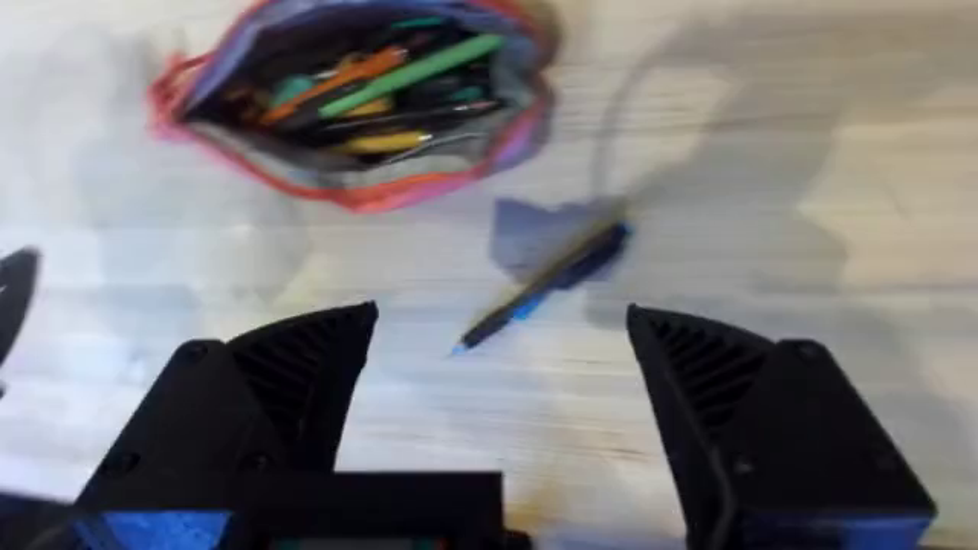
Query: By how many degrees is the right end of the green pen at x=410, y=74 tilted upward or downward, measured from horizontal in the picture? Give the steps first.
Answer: Ends: right x=502, y=36; left x=319, y=113
Result: up by 23 deg
